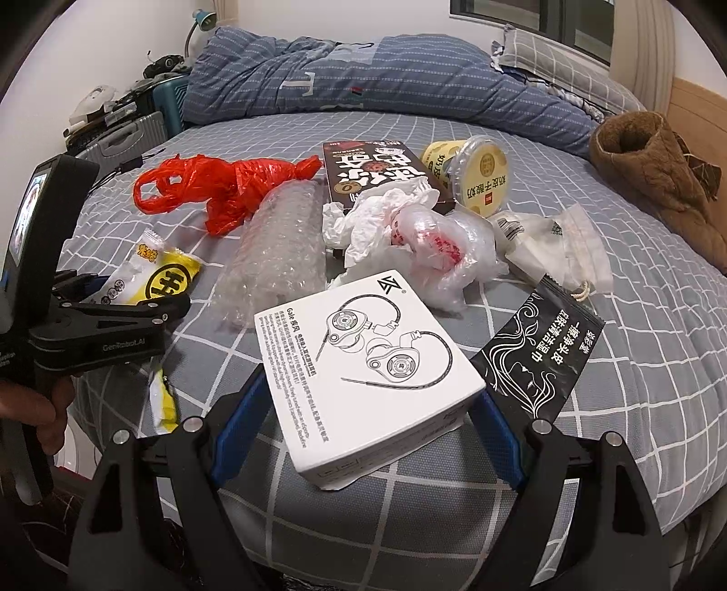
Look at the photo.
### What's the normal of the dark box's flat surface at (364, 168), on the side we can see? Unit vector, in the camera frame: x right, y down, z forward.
[0.00, -0.65, -0.76]

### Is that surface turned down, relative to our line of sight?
No

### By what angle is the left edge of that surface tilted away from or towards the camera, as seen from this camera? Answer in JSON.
{"direction": "none", "degrees": 0}

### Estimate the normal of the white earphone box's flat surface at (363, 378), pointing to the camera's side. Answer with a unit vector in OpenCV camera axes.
[-0.04, -0.70, -0.71]

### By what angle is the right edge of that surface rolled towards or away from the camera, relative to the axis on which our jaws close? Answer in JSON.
{"direction": "towards", "degrees": 2}

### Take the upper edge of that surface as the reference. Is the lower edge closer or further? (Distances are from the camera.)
Closer

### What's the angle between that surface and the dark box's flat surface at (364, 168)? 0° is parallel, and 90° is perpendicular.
5°

